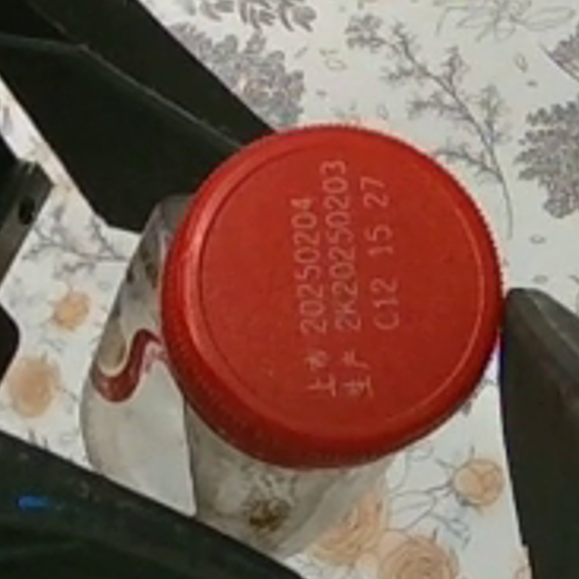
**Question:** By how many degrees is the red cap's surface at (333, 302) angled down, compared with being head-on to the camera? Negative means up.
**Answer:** -13

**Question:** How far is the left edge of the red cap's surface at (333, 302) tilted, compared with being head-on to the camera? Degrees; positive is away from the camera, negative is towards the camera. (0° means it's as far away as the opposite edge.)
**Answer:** -8

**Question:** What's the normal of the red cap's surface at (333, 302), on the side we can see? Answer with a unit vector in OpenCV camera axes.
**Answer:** (0.10, -0.24, -0.97)

